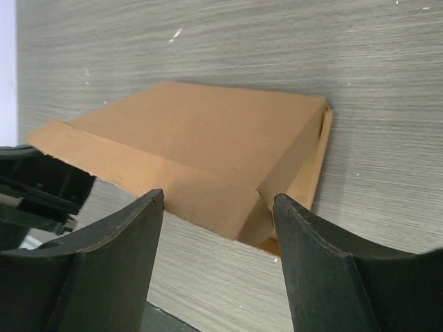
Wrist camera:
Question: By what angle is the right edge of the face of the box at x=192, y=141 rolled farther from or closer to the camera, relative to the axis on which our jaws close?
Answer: Closer to the camera by 5°

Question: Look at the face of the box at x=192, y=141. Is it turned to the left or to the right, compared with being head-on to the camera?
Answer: To the left

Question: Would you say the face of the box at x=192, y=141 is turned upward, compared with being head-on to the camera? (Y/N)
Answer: Y

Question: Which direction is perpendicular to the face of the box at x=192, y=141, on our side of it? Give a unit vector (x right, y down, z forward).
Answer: (-0.08, -0.82, -0.57)

